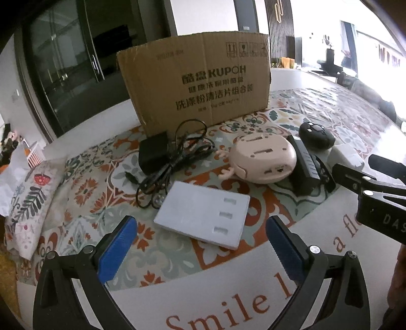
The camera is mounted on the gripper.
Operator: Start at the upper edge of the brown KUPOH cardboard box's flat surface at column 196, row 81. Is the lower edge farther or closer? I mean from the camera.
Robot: Farther
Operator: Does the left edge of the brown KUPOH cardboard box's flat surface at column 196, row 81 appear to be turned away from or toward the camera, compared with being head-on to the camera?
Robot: Toward the camera
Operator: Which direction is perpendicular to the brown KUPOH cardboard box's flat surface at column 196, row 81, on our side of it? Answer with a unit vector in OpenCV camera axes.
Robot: (0.43, 0.61, -0.66)
